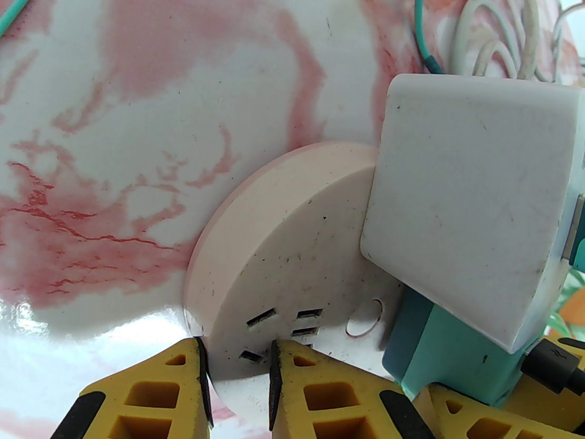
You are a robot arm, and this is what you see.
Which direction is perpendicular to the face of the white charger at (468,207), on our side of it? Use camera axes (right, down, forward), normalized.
(-0.82, 0.09, -0.57)
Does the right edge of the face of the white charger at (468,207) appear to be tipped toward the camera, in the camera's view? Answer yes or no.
Yes
